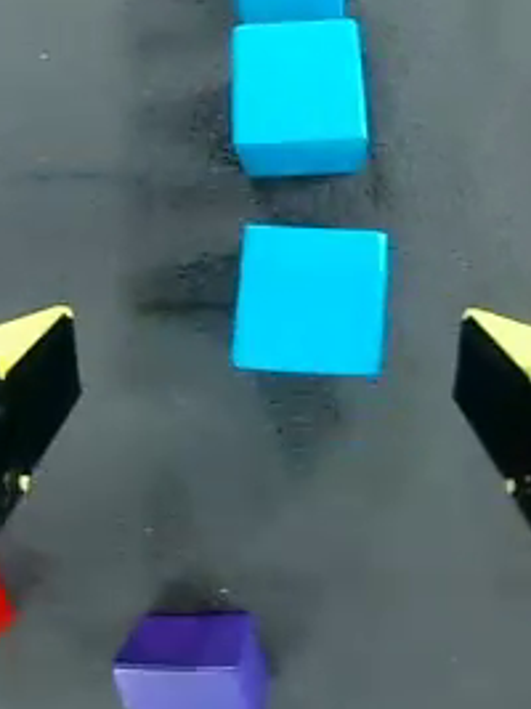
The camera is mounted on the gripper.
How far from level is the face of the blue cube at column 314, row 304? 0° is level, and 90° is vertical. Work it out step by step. Normal (right, down, forward): x=-0.10, y=0.01, z=-0.99
Up: x=-0.08, y=0.06, z=-0.99
Result: 3 degrees.
